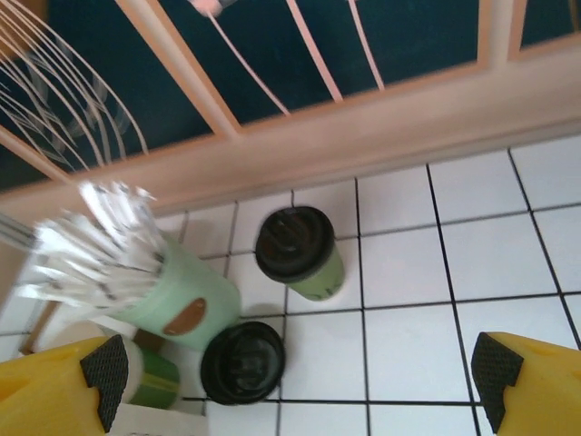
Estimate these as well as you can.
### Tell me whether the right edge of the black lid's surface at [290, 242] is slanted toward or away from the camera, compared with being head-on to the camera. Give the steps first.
Normal (right, down, forward): x=-0.36, y=-0.48, z=-0.80
Result: toward

